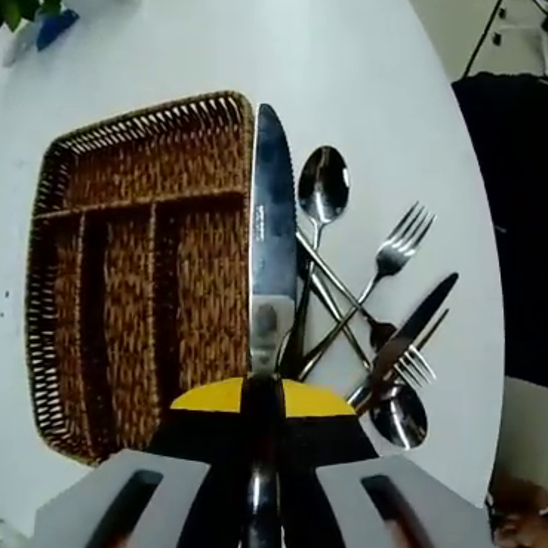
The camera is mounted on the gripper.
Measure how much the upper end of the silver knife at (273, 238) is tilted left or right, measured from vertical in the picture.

left by 1°

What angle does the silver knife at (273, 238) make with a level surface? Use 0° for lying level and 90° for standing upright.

2°

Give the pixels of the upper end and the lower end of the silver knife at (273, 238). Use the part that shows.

(271, 104) and (274, 372)

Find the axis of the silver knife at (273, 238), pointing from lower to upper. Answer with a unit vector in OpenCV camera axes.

(-0.01, -1.00, 0.06)

